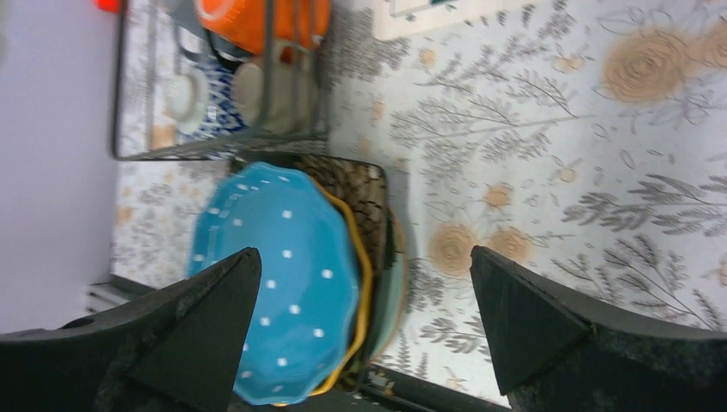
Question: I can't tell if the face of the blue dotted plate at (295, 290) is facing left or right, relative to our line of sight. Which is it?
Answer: left

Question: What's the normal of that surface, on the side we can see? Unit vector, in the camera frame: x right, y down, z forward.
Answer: [-0.56, -0.05, -0.82]

